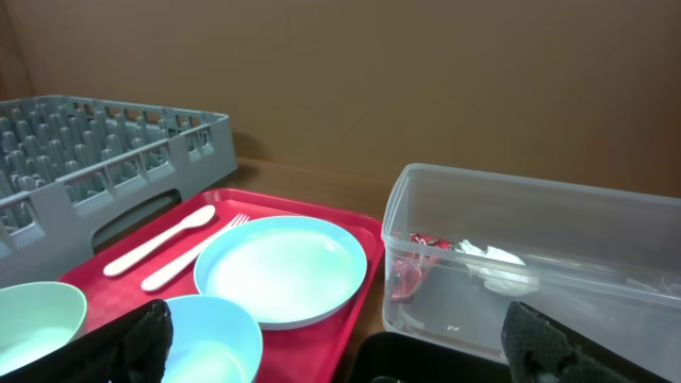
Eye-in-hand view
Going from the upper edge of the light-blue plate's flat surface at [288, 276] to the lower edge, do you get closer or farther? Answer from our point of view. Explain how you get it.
Normal (right, down, forward): (0.03, -0.89, -0.45)
Result: Closer.
